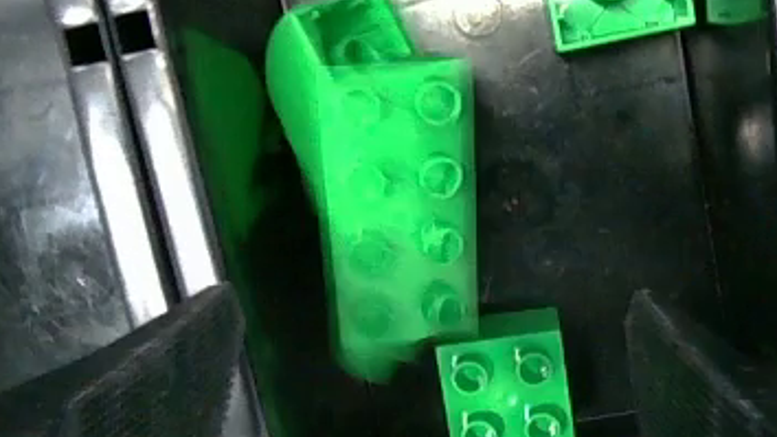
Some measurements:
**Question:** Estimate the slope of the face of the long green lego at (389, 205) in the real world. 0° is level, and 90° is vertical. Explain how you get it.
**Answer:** Normal (right, down, forward): x=-0.03, y=0.21, z=-0.98
Up: x=-0.15, y=0.21, z=-0.96
Result: 7°

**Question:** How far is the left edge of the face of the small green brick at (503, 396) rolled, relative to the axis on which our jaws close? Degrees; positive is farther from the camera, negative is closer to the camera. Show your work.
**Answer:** Normal (right, down, forward): x=-0.14, y=0.07, z=-0.99
Line between the fingertips: x=1.00, y=0.01, z=-0.10
Result: 3

